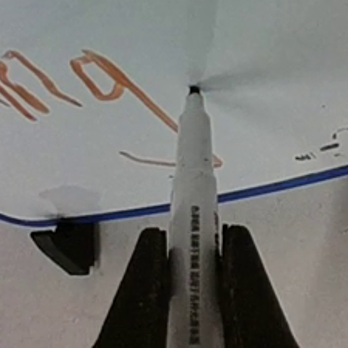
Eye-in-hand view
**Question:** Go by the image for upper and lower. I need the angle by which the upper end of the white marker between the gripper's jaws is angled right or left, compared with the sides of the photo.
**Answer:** Right by 1 degree

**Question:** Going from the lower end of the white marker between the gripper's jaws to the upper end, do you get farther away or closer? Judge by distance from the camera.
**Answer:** Farther away

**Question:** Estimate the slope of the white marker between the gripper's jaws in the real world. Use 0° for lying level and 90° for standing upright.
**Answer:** 38 degrees

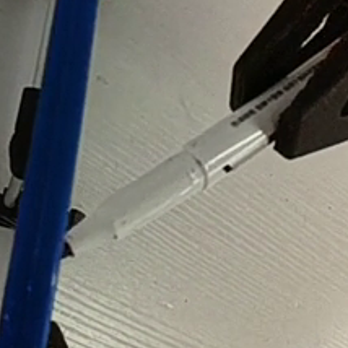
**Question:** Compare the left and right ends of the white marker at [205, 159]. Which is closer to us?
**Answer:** The left end

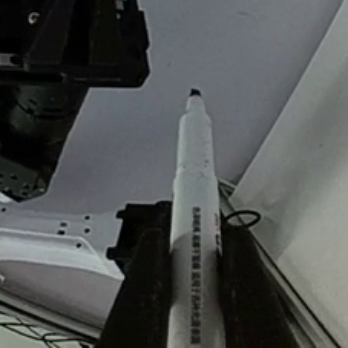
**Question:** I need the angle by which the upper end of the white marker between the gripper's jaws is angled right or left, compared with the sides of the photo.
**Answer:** 0 degrees

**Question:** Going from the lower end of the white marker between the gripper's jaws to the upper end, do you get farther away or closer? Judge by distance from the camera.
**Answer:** Farther away

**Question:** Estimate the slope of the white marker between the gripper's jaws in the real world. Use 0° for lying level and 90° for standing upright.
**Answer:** 0 degrees

